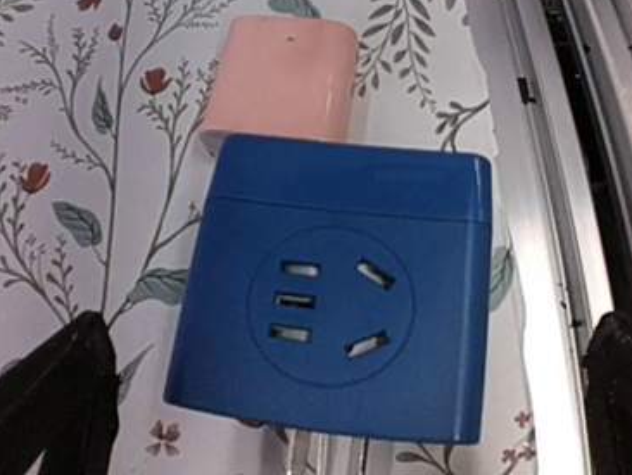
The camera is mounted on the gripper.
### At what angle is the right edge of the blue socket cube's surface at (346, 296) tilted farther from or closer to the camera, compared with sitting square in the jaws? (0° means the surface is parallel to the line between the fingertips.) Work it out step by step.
Normal (right, down, forward): x=-0.13, y=-0.29, z=-0.95
Line between the fingertips: x=1.00, y=0.01, z=-0.06
Result: 4° closer

